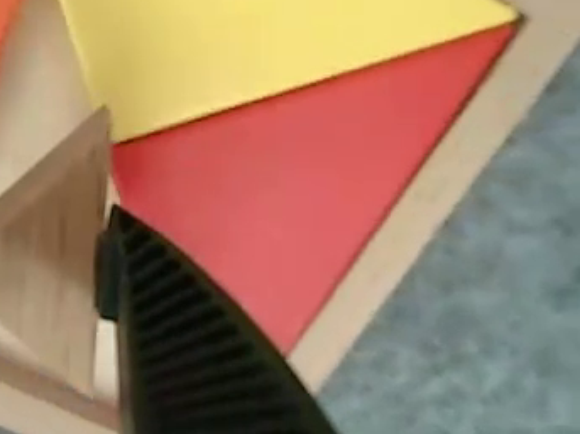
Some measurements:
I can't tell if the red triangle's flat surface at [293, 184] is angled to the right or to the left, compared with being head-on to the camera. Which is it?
Right.
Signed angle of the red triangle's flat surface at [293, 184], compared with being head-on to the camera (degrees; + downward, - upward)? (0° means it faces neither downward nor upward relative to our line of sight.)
28
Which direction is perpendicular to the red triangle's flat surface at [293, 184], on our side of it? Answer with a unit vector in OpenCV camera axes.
x=0.22, y=0.50, z=-0.84
